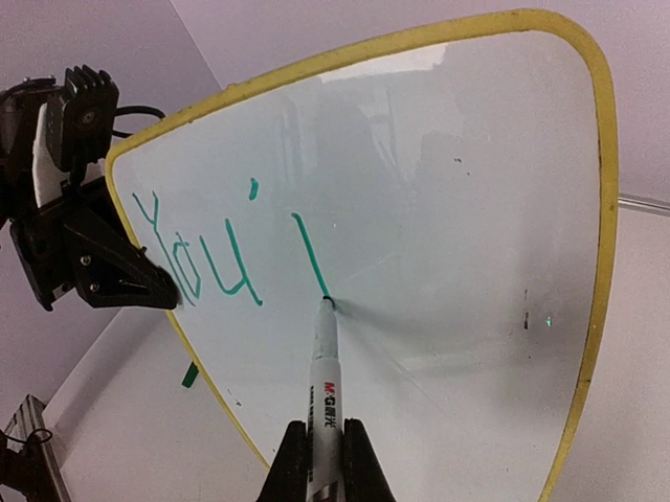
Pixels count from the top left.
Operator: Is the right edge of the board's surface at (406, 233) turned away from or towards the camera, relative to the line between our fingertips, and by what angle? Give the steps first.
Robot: Normal (right, down, forward): (-0.39, 0.47, -0.80)
Line between the fingertips: (1.00, -0.01, 0.02)
Result: Towards by 24°
